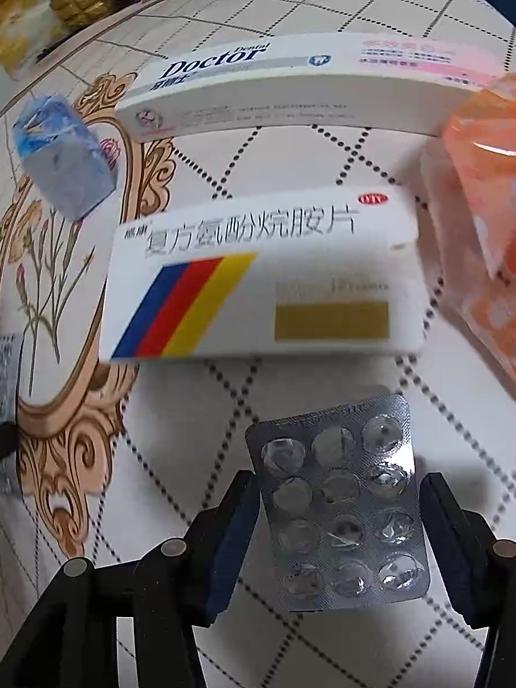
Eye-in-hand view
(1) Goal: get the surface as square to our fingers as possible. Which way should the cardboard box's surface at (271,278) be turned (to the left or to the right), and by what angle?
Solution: turn it 7° right
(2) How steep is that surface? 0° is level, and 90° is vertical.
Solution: 1°
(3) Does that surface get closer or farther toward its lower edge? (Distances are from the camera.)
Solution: closer
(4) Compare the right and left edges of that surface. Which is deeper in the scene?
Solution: left
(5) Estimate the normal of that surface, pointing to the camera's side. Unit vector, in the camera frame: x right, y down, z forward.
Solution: x=-0.32, y=-0.17, z=-0.93
